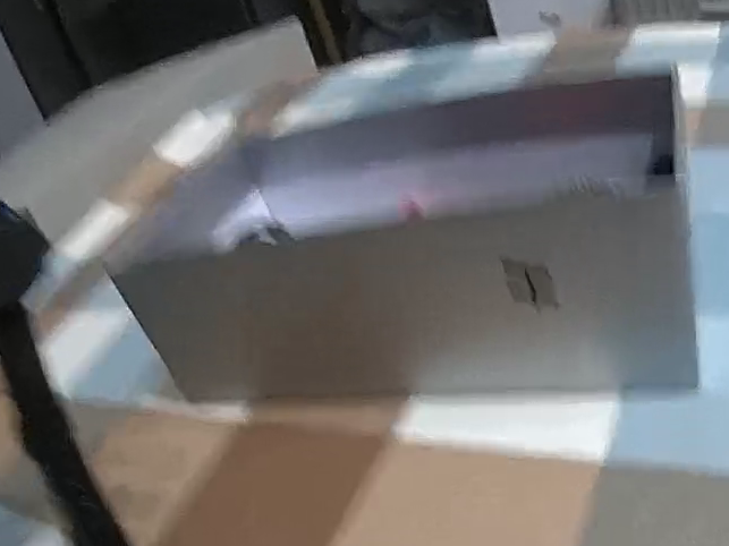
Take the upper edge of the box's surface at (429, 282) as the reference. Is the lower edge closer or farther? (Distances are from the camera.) Farther.
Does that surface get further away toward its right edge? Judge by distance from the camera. Nope.
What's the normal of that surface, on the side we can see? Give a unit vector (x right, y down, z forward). (-0.34, 0.56, -0.75)
